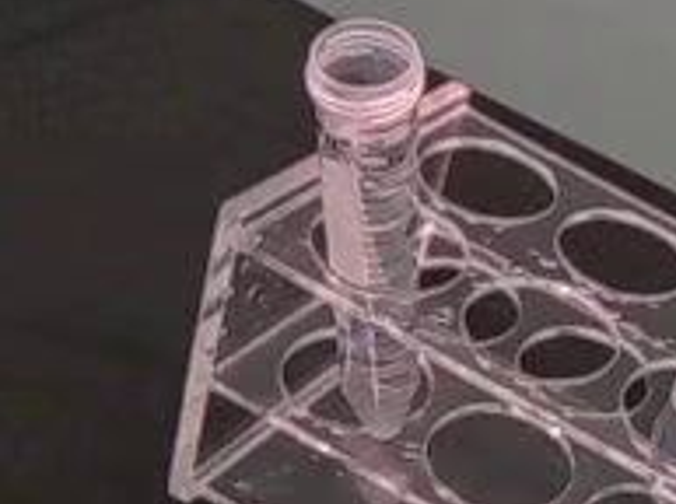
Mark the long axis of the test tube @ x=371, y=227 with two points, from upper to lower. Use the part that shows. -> x=363, y=22 and x=379, y=437
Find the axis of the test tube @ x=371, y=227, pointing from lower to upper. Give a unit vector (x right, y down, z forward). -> (-0.05, -0.66, -0.75)
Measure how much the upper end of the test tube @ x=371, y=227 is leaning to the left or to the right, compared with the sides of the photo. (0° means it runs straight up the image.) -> left by 2°
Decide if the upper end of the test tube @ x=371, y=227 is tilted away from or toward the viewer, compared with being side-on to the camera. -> toward
